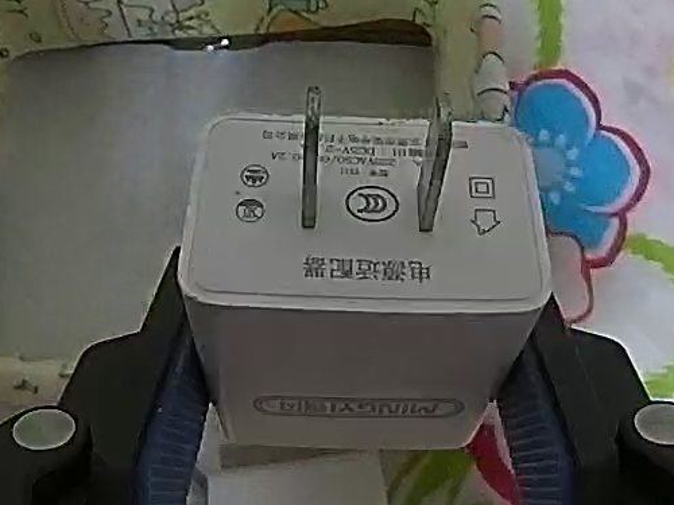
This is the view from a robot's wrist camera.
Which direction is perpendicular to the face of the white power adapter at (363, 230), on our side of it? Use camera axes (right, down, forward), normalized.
(0.04, -0.43, -0.90)
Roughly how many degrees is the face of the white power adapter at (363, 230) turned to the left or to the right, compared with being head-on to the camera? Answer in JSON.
{"direction": "right", "degrees": 4}
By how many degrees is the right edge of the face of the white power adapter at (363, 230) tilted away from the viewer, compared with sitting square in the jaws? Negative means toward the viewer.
3
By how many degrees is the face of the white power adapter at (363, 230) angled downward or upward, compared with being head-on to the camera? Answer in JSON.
{"direction": "up", "degrees": 27}
